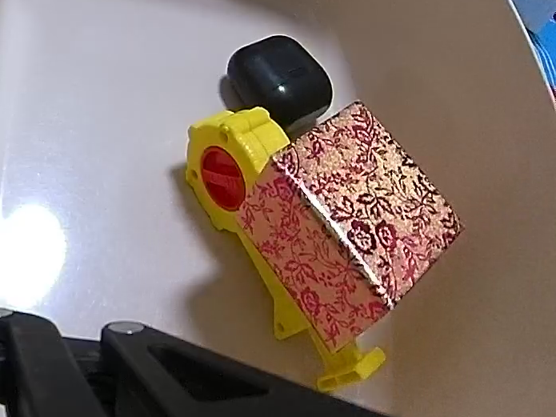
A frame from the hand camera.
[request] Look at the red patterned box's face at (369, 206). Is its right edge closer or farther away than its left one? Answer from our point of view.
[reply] Farther away.
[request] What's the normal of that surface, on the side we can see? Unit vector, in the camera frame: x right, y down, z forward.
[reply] x=0.42, y=-0.44, z=-0.79
